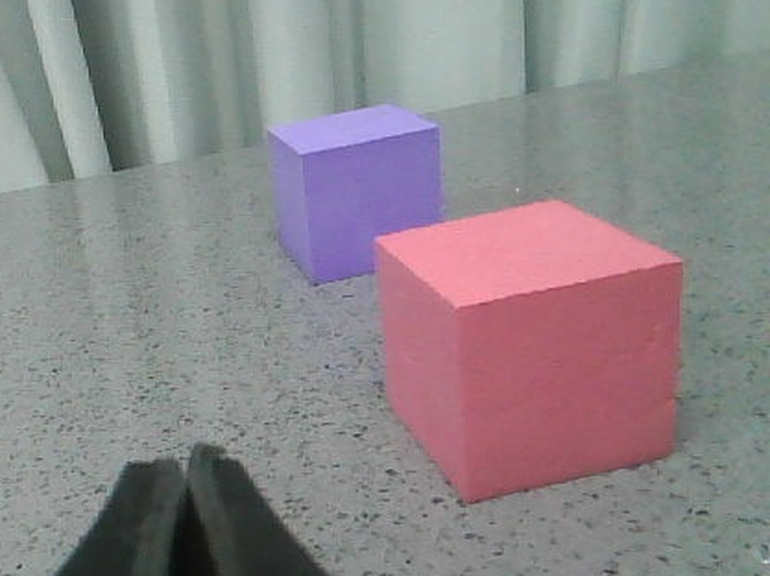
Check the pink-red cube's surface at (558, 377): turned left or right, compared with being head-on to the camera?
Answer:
Right.
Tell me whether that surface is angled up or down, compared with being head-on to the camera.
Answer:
Down.
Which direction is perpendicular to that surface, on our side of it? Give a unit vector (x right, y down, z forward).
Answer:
(0.34, 0.34, -0.88)
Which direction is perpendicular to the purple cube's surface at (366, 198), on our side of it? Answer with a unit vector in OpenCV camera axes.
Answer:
(0.33, 0.35, -0.88)
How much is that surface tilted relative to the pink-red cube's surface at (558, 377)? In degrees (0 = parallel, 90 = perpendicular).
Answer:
1 degree.
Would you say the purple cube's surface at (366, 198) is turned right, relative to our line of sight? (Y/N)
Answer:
Y
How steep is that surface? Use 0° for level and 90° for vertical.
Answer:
90 degrees.
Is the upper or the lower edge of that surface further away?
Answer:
Lower.
